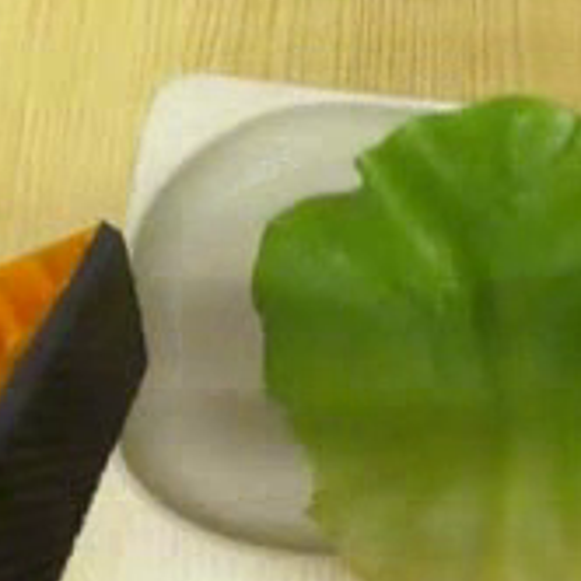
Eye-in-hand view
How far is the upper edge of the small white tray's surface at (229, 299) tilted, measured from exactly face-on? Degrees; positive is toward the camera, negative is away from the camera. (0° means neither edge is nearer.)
-5
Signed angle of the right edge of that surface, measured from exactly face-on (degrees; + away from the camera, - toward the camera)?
-7
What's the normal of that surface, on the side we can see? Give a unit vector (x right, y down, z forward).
[-0.08, -0.10, -0.99]
